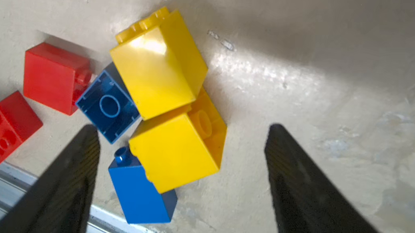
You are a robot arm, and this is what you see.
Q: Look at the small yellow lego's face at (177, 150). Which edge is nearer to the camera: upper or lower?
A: The upper edge
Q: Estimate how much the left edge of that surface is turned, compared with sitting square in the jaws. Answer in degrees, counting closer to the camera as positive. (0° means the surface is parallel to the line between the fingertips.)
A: -17
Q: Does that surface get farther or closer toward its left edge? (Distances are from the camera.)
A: Farther
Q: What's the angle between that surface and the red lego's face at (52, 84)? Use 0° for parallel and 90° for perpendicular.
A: 1°
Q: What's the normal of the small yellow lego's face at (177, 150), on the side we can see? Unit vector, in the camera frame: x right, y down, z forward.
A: (-0.20, 0.54, -0.81)
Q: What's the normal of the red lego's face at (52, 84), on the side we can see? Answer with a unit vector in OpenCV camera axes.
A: (-0.20, 0.55, -0.81)
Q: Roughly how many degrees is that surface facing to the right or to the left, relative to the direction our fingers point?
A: 17° to the left
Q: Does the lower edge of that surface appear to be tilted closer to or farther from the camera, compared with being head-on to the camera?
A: Farther from the camera
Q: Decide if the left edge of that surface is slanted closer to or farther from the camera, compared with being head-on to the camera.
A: Farther from the camera
